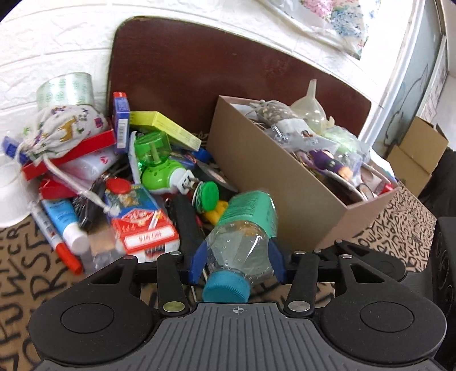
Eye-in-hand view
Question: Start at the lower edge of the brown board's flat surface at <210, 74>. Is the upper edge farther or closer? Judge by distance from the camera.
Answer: Closer.

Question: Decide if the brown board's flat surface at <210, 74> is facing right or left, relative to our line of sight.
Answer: Right.

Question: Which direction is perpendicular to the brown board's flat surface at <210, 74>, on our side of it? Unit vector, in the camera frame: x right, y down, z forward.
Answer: (0.47, 0.60, -0.65)

